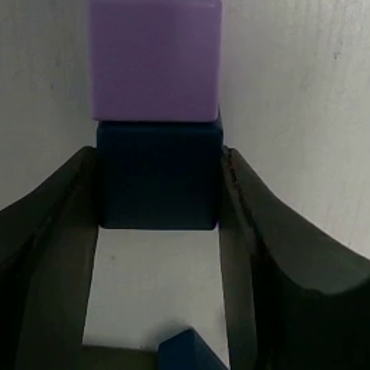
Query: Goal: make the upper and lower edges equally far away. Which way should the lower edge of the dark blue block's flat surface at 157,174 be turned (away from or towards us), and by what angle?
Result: turn it towards us by 32°
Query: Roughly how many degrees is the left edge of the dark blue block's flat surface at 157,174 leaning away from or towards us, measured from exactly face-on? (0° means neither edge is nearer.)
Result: 0°
